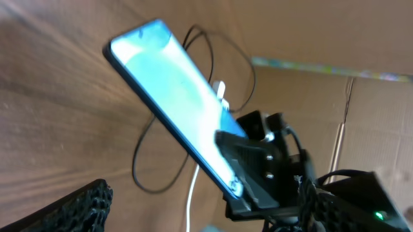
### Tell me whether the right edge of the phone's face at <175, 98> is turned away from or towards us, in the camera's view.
away from us

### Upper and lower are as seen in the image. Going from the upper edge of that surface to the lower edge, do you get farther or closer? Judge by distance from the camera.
closer

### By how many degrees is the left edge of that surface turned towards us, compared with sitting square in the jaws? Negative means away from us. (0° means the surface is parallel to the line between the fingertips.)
48

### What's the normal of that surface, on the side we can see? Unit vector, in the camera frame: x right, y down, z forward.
x=0.75, y=-0.28, z=-0.60

